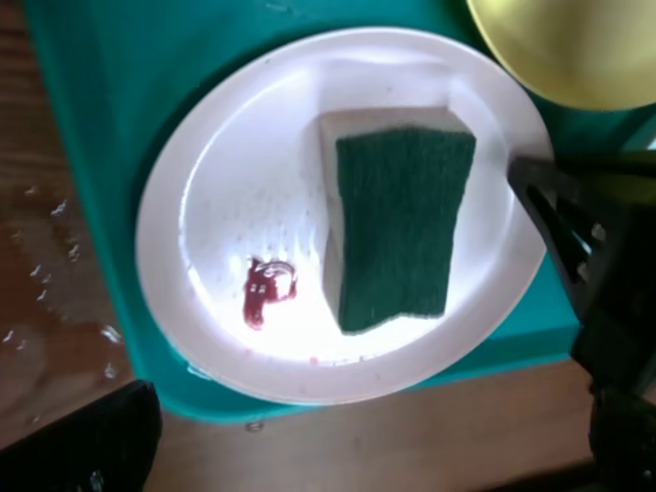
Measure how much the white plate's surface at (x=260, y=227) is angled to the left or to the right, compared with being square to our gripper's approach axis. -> right by 16°
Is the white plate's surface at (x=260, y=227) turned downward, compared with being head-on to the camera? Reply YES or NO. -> YES
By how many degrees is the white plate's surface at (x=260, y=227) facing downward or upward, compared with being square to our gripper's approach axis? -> down by 7°
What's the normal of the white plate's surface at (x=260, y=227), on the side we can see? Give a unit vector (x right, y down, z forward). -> (0.18, 0.52, -0.83)
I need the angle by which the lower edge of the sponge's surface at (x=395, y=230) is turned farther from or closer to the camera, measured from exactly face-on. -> farther by 30°
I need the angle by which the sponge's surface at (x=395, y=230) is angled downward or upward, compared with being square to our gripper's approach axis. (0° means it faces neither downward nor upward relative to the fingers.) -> down by 5°
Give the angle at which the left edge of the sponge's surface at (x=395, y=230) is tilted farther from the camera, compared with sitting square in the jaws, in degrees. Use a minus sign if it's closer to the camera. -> -17
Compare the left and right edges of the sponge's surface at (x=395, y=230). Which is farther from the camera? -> right
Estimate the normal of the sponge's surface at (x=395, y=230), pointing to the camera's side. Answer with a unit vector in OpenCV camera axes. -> (0.20, 0.50, -0.84)
